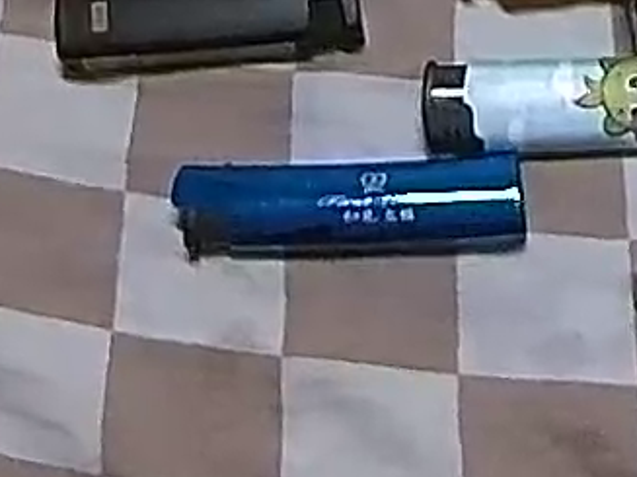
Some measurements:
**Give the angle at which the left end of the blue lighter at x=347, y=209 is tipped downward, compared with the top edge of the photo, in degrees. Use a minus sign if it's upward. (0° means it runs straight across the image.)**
1

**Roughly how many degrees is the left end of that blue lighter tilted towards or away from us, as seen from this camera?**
away from us by 5°

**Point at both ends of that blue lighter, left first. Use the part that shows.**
x=171, y=208 and x=524, y=200

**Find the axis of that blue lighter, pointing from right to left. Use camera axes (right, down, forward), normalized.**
x=-0.99, y=0.03, z=0.11

